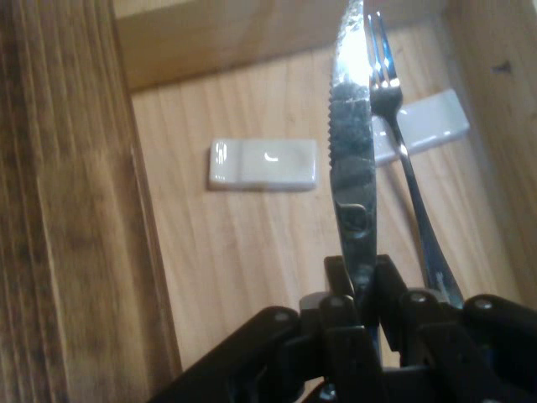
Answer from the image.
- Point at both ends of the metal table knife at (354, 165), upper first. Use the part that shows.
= (347, 0) and (361, 323)
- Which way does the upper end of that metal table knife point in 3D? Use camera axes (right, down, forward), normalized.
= x=-0.07, y=-0.99, z=-0.15
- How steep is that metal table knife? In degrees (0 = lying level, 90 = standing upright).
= 20°
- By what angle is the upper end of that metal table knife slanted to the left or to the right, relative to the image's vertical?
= to the left by 2°
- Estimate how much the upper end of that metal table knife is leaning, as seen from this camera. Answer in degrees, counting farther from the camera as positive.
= -6
